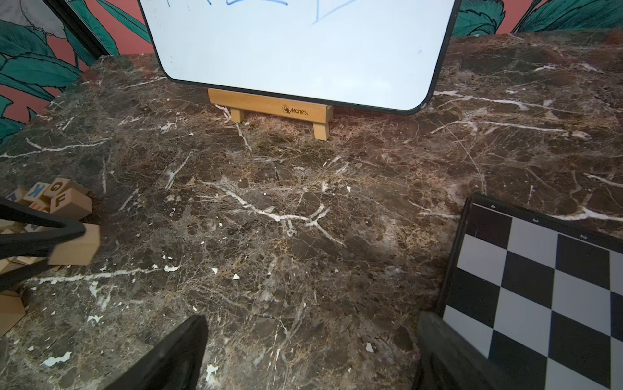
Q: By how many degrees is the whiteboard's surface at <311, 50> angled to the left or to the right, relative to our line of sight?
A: To the left by 24 degrees
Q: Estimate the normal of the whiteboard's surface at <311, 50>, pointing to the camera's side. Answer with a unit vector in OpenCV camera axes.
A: x=-0.41, y=0.52, z=-0.75
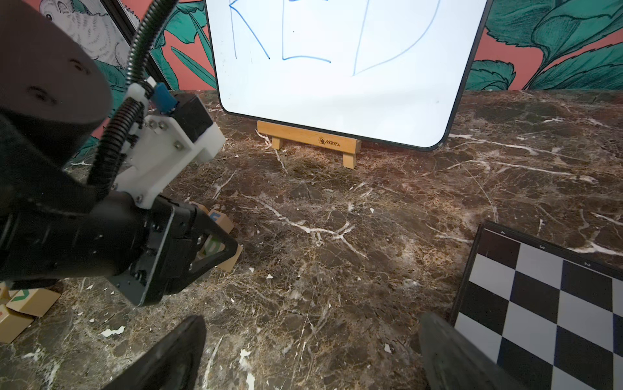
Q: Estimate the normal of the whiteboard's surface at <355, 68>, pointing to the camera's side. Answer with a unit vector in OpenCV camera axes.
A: x=-0.50, y=0.39, z=-0.77
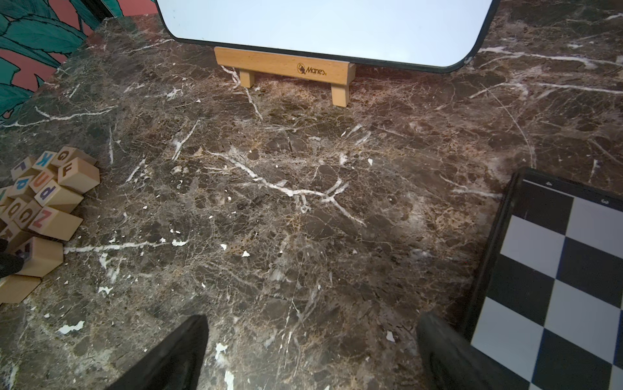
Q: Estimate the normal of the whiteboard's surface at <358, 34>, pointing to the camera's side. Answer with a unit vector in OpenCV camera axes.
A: x=-0.46, y=0.58, z=-0.67
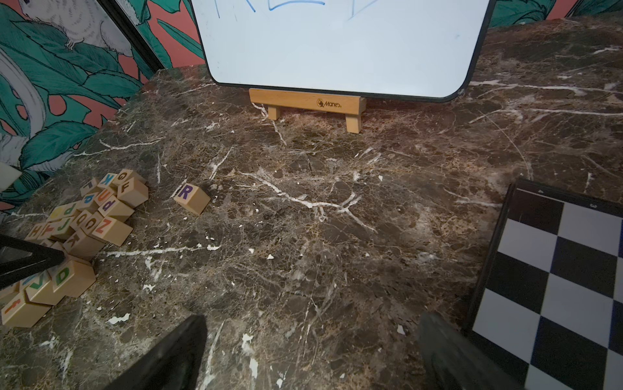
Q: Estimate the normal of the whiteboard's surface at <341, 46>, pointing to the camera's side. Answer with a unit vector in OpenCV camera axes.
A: x=-0.51, y=0.48, z=-0.71
